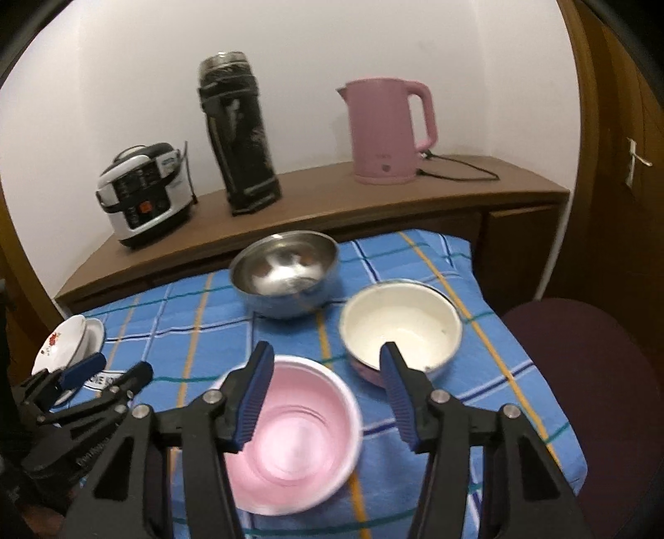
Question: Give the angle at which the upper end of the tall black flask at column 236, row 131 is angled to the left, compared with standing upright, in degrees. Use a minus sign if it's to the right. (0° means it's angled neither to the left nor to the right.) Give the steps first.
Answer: Ends: upper column 218, row 53; lower column 258, row 210
Axis, lower to upper (right, down, forward): x=-0.15, y=-0.81, z=-0.56
Up: x=-0.13, y=-0.81, z=-0.58
Result: 1

